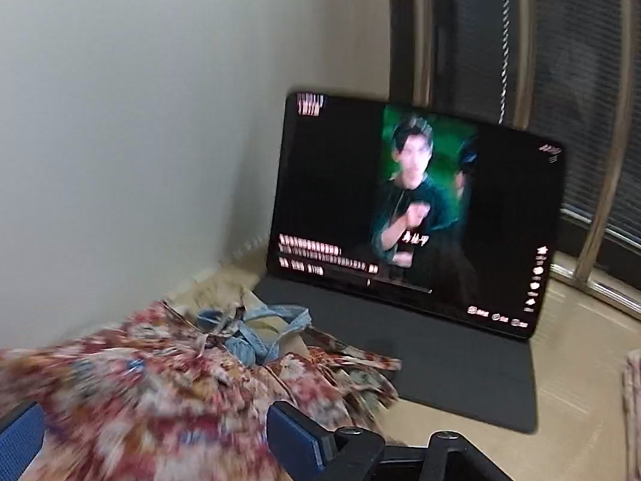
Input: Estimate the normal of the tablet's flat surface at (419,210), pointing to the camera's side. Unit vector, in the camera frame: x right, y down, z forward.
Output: (-0.20, 0.10, -0.97)
